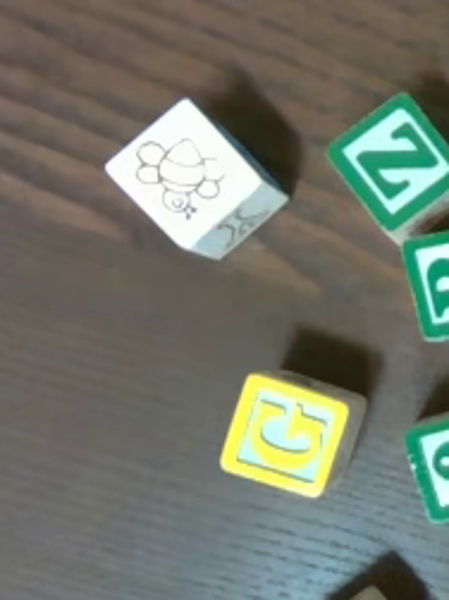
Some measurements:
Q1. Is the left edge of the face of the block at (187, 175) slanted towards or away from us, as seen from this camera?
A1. away from us

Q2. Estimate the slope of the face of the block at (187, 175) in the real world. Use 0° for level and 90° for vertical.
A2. 2°

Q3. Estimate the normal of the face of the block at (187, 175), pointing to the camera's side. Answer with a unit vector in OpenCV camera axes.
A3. [-0.29, -0.04, -0.96]

